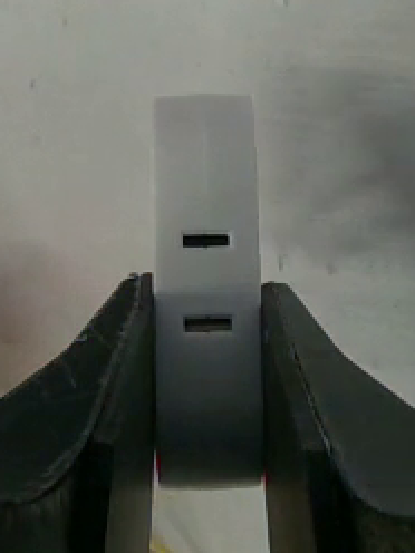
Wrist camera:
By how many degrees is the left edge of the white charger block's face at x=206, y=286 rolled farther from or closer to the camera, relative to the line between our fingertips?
2° farther from the camera.
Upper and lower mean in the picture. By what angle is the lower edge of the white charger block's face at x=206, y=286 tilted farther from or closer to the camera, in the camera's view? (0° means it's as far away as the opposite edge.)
5° closer to the camera.
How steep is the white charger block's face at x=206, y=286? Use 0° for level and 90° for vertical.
48°.
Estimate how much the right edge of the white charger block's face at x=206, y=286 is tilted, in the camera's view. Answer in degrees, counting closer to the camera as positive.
2
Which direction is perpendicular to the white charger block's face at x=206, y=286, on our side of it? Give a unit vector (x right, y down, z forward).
x=-0.04, y=-0.09, z=-1.00
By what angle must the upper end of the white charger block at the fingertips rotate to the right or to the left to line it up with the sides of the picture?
Turn it 2° to the right.
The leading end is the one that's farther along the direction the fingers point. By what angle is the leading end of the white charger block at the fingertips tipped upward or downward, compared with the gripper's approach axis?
29° upward.
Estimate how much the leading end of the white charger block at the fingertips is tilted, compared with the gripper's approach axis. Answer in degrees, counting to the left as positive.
2
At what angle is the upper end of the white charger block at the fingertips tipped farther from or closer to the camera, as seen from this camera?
5° farther from the camera.
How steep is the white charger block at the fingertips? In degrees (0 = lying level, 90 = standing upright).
22°.
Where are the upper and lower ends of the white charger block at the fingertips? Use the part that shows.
x=201, y=98 and x=214, y=485
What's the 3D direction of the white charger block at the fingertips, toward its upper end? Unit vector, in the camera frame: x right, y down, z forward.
x=-0.03, y=-1.00, z=0.09
